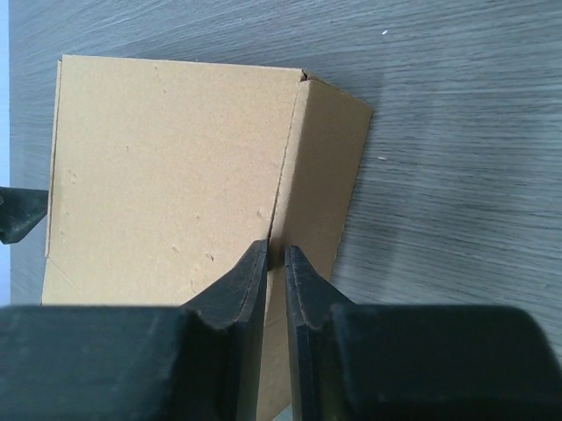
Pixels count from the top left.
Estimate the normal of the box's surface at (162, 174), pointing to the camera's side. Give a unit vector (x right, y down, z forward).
x=-0.62, y=0.04, z=-0.79
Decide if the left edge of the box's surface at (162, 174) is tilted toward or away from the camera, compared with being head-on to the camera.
Away
